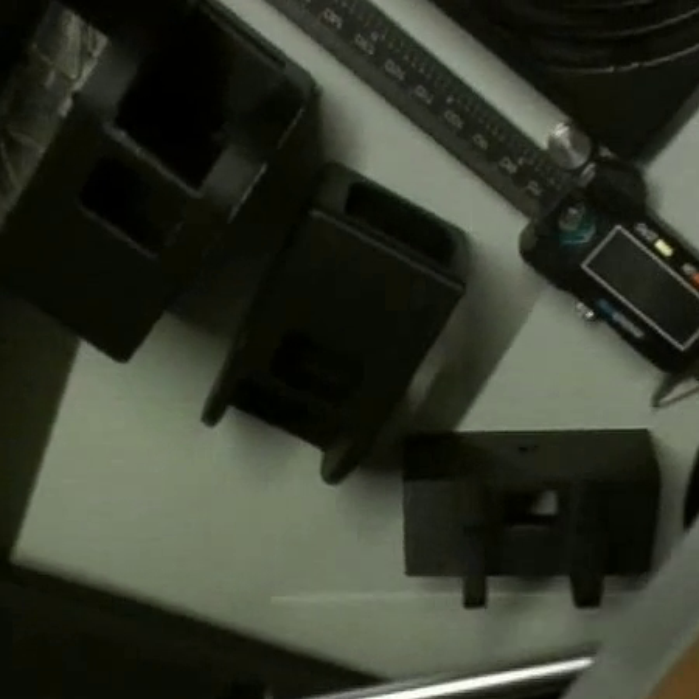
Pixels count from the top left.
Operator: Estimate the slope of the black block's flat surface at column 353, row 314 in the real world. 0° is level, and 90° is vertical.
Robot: 2 degrees
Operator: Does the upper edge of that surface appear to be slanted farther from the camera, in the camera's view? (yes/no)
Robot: no
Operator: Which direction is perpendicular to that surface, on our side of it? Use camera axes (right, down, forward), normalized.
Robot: (-0.07, 0.43, -0.90)
